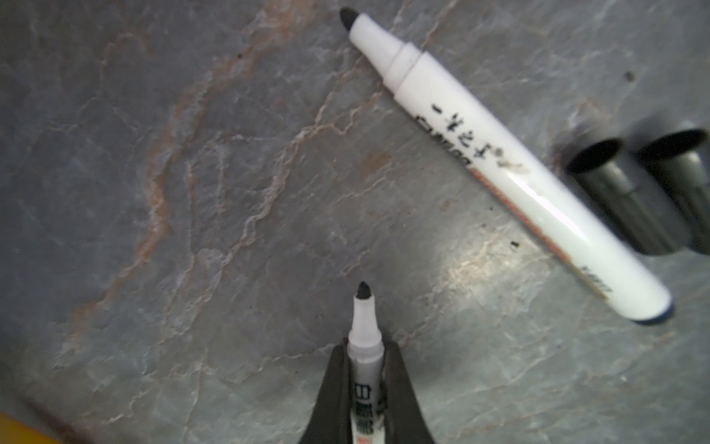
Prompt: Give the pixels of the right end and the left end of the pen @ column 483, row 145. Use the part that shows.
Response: column 666, row 319 and column 340, row 10

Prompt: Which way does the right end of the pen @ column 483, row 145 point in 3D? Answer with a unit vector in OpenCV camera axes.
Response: [0.77, 0.64, 0.05]

